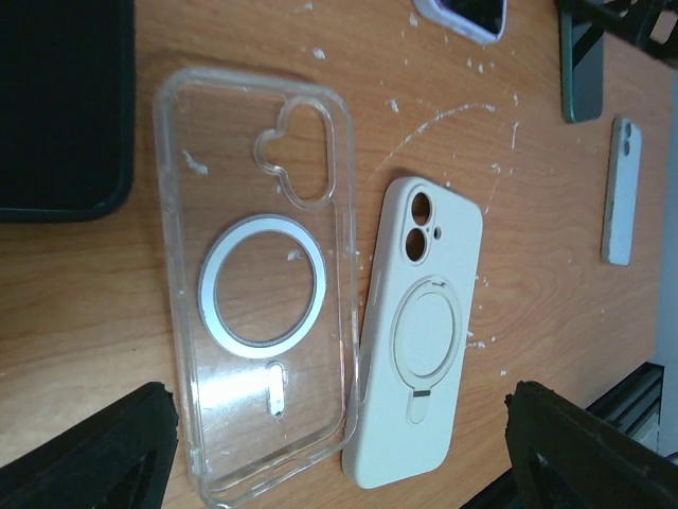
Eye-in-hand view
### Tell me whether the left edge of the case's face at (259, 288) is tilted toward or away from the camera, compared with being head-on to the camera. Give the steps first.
Normal (right, down, forward): [0.66, 0.07, -0.75]
Result: toward the camera

